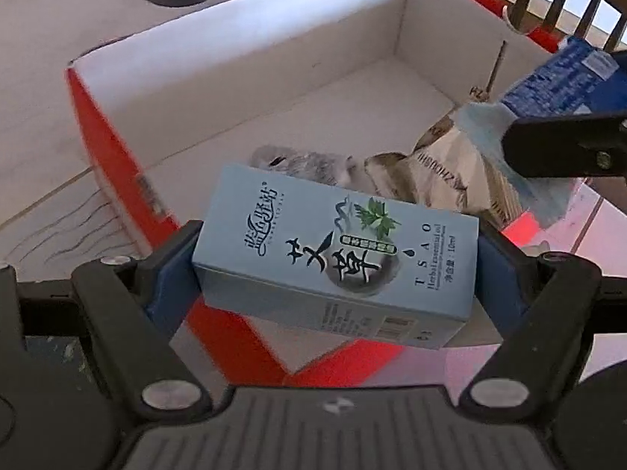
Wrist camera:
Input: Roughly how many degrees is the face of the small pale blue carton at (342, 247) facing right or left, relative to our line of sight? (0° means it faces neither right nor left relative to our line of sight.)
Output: 7 degrees right
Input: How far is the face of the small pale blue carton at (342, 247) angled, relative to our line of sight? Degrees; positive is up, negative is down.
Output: 21
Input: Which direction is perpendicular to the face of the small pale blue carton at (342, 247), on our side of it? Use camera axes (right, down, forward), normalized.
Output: [0.06, -0.38, -0.92]
